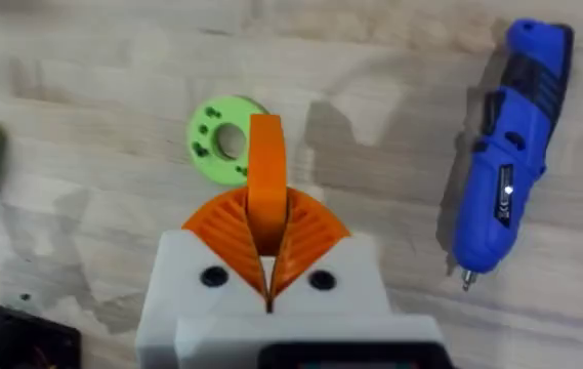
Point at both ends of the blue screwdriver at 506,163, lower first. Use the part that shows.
465,290 and 553,19
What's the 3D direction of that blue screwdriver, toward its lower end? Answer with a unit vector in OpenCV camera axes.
(-0.21, 0.96, 0.17)
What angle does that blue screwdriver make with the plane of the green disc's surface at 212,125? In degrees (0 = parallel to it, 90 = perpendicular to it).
4 deg
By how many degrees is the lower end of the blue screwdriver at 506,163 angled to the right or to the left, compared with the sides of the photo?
To the left by 18 deg
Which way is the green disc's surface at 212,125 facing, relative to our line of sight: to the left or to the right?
To the left
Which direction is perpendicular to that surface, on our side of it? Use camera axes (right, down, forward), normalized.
(-0.16, 0.20, -0.97)
